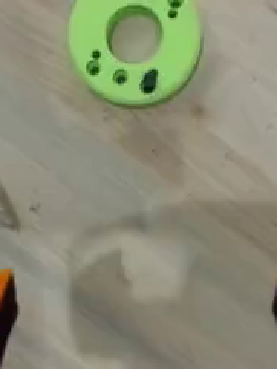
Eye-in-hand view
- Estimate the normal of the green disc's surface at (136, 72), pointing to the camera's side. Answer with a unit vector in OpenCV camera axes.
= [-0.05, -0.05, -1.00]
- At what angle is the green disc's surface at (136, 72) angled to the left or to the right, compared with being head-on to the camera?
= Left by 3 degrees
